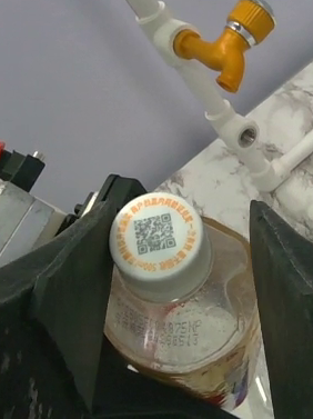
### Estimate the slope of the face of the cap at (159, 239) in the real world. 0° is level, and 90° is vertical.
26 degrees

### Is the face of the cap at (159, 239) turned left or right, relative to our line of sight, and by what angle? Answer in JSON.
{"direction": "left", "degrees": 11}

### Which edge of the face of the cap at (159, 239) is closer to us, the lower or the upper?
lower

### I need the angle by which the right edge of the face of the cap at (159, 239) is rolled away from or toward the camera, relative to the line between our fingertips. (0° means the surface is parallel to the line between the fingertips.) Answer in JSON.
{"direction": "toward", "degrees": 4}

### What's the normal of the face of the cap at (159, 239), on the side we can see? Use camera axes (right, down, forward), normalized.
(-0.18, -0.38, -0.91)

